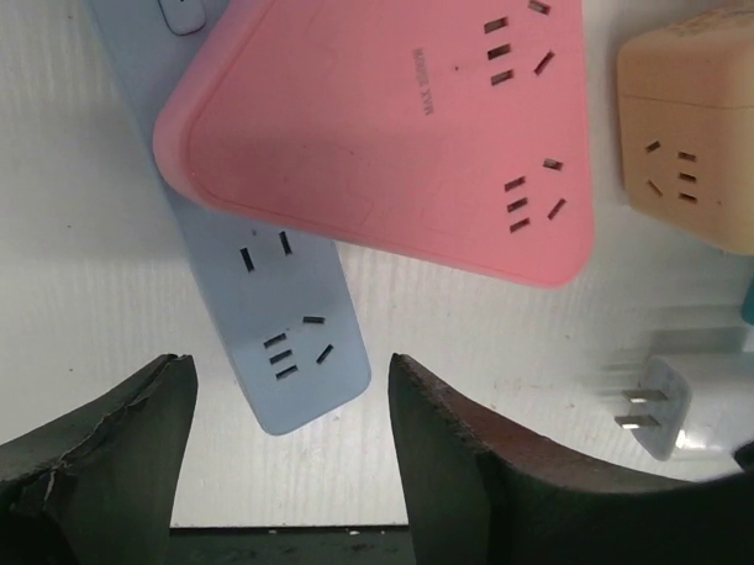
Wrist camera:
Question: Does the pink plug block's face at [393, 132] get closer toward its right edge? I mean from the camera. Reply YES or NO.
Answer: NO

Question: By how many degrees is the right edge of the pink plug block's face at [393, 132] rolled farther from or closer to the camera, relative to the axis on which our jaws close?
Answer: 21° farther.

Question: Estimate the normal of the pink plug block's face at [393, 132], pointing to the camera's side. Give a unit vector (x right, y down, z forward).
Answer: (0.50, 0.29, -0.82)

